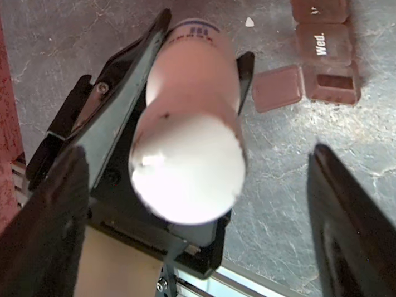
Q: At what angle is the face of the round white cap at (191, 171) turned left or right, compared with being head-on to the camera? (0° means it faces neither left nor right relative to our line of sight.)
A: 3 degrees left.
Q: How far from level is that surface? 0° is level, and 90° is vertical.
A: 37 degrees.
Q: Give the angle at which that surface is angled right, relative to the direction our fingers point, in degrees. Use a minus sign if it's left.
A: -3
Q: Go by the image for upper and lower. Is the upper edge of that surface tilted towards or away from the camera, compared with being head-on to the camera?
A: Towards.
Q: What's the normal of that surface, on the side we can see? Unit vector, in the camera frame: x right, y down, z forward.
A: x=-0.02, y=0.51, z=-0.86
